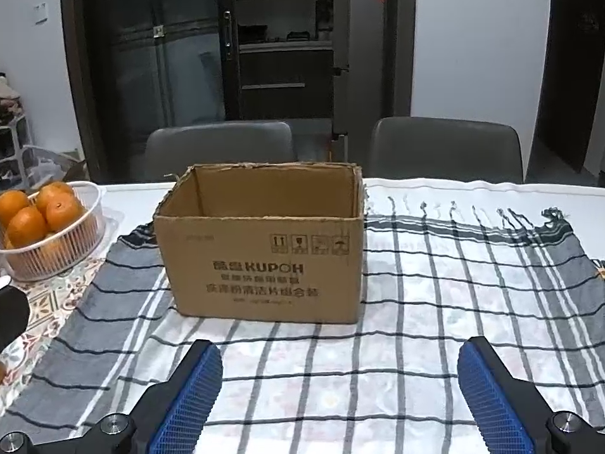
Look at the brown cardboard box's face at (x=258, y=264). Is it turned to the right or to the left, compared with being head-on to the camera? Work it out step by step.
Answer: Normal (right, down, forward): (-0.11, 0.53, -0.84)
Result: left
